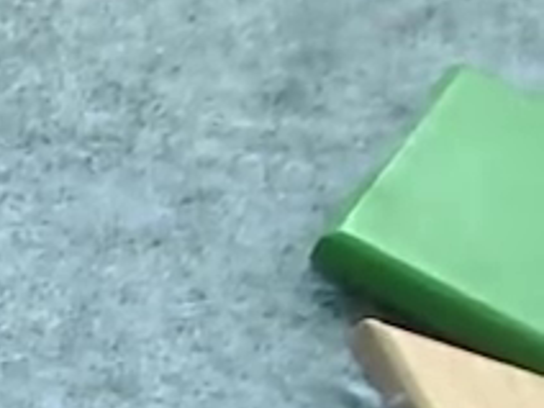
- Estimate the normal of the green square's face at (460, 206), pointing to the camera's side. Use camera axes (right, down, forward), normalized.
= [0.20, -0.57, -0.79]
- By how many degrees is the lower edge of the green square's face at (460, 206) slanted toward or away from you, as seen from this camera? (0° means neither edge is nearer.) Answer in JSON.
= {"direction": "toward", "degrees": 36}
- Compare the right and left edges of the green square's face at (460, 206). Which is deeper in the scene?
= The right edge
